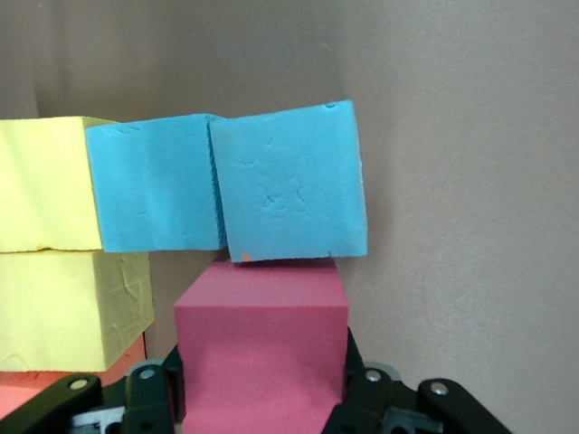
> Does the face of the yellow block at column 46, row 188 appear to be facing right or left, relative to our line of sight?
Left
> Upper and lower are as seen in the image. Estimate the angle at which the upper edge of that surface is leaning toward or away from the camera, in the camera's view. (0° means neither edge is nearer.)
8° toward
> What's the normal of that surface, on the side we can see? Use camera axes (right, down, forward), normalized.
x=-0.08, y=0.17, z=-0.98
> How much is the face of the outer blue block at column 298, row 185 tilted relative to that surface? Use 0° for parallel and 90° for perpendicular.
7°
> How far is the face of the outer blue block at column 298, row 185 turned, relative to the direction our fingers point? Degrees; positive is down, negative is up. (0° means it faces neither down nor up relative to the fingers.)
5
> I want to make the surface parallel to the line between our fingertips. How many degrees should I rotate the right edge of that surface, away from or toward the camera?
Turn it 11° away from the camera
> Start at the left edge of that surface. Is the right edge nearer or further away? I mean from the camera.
Nearer
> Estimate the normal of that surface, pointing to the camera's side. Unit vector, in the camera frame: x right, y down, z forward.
x=-0.20, y=0.17, z=-0.96
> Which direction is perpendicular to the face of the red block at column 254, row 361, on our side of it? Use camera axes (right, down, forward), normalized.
x=-0.04, y=0.17, z=-0.99
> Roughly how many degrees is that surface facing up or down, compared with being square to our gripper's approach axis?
5° down
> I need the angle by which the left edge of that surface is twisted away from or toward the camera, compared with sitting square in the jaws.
2° away
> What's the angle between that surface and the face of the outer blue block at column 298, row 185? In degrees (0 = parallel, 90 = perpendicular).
10°
